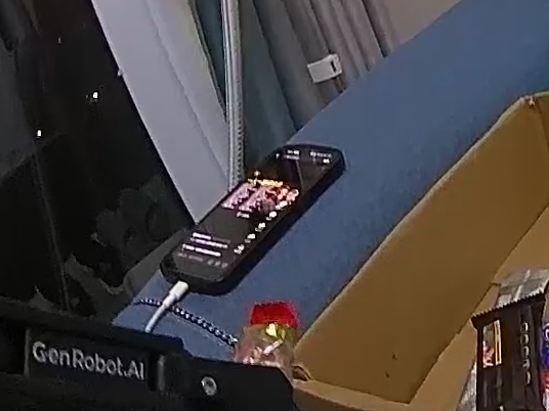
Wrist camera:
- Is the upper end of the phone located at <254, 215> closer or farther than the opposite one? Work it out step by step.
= Ends: upper <332, 140>; lower <180, 294>
Axis, lower to upper (right, down, forward): x=0.63, y=-0.58, z=0.52
Result: Farther
